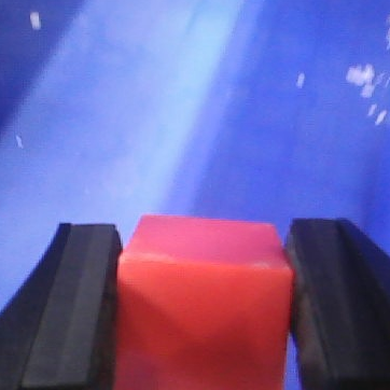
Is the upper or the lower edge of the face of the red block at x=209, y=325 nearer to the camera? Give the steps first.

Normal (right, down, forward): (-0.04, 0.34, -0.94)
Result: upper

